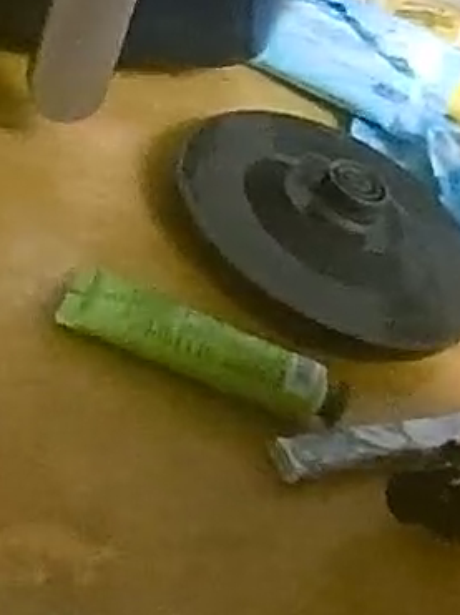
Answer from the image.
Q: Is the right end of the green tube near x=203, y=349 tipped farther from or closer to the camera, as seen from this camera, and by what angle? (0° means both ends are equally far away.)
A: 1° closer to the camera
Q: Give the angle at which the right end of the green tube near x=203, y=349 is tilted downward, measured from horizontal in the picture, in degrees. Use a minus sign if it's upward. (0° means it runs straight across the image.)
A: 24
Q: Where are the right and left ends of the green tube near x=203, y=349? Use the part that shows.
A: x=341, y=412 and x=63, y=289
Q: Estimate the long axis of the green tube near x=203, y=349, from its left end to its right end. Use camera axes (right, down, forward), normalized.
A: x=0.92, y=0.39, z=-0.01
